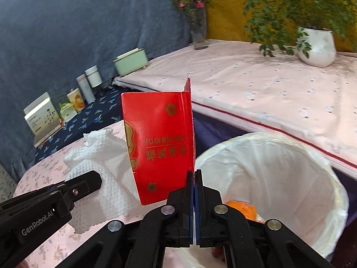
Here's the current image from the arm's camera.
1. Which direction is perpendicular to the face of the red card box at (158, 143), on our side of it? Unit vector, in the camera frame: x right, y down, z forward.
x=0.14, y=0.12, z=-0.98
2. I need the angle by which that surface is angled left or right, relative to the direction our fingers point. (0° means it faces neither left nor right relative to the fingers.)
13 degrees right
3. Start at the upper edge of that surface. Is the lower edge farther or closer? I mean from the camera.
farther
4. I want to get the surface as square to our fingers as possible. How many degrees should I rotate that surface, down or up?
turn it 7 degrees down
